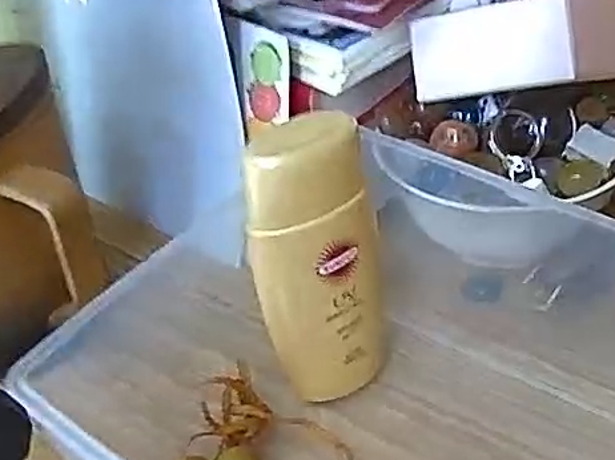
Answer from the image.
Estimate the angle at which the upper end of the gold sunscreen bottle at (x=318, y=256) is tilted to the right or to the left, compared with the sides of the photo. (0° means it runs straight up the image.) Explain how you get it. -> Ends: upper (x=302, y=114); lower (x=340, y=399)
Result: 8° left.
